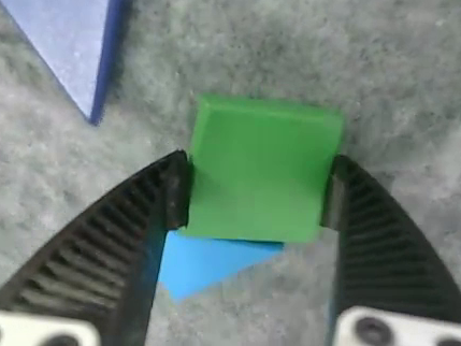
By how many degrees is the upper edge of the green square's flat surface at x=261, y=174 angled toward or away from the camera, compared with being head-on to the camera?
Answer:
33° toward.
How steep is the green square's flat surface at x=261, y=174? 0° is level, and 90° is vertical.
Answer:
3°.
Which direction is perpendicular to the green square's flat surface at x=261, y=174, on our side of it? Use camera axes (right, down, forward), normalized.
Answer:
[0.05, 0.54, -0.84]
